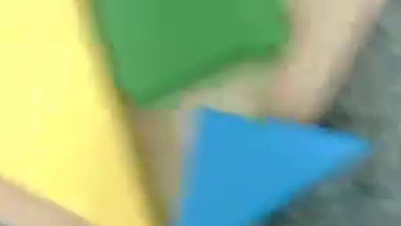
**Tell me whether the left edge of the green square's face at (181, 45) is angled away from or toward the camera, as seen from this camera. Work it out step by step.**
Normal (right, down, forward): (-0.28, -0.09, -0.96)
Result: away

